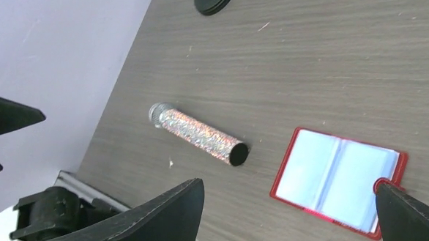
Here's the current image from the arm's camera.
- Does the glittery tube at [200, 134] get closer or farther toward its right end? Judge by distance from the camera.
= Closer.
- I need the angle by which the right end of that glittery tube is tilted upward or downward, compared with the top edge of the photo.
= Down by 28°.
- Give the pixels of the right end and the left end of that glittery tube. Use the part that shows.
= [246, 159] and [150, 108]
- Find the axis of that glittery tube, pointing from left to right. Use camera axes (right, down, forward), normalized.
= (0.60, 0.28, -0.75)
